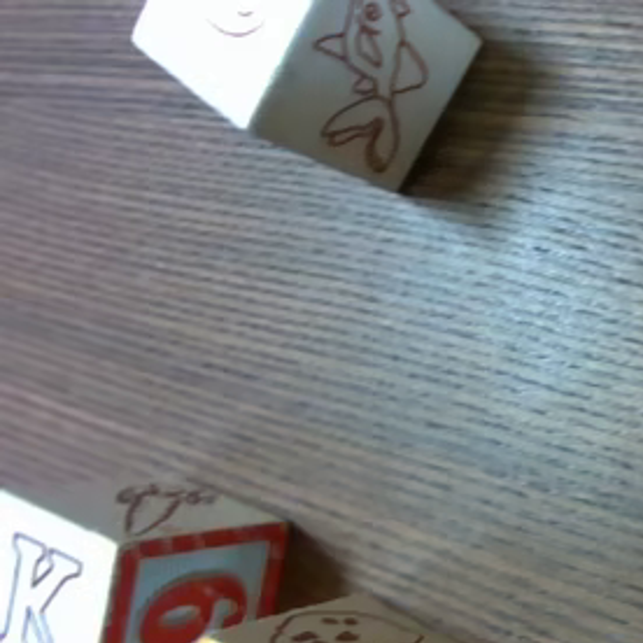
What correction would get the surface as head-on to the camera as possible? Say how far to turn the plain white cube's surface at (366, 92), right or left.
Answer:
turn it left by 34 degrees
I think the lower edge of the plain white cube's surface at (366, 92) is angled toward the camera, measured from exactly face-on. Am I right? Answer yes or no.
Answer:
no
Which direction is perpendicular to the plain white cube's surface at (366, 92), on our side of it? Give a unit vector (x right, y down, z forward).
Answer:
[0.51, 0.53, -0.68]
